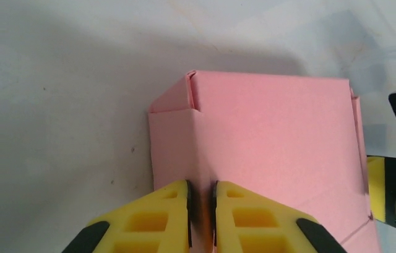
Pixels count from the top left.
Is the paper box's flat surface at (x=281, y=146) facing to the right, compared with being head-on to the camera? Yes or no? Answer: yes
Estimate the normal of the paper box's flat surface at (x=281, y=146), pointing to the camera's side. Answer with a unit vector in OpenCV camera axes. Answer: (0.58, -0.03, -0.81)
